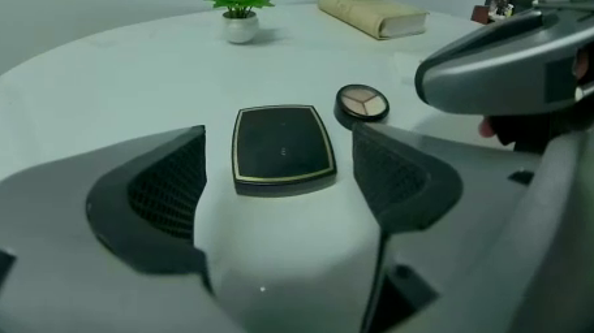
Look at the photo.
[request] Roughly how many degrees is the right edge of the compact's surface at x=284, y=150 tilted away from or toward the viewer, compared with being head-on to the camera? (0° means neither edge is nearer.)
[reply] 0°
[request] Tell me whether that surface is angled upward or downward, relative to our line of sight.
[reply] up
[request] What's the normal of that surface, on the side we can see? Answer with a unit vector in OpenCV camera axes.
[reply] (0.05, -0.47, -0.88)
